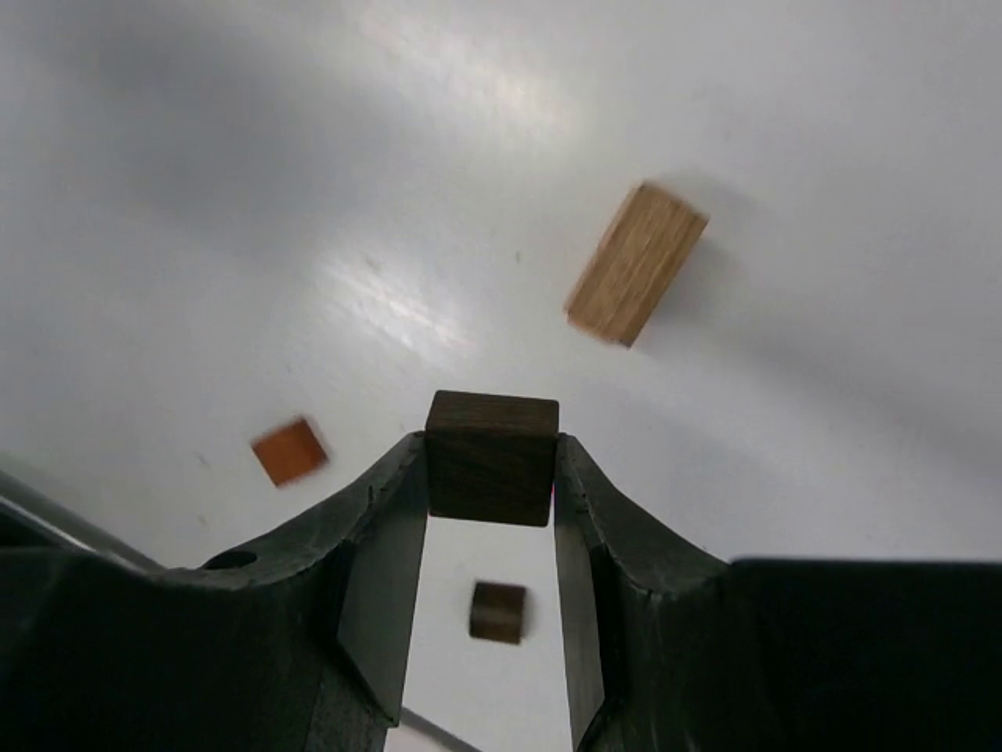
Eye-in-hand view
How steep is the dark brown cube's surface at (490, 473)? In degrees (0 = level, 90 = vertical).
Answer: 17°.
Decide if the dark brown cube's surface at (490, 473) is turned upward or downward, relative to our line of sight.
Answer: Downward.
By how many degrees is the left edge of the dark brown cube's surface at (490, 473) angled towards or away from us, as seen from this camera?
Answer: 6° away from us.
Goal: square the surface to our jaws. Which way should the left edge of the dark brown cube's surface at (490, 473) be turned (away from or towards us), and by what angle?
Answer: Turn it 2° towards us.
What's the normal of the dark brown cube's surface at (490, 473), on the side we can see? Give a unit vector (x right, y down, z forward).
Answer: x=-0.07, y=0.52, z=-0.85
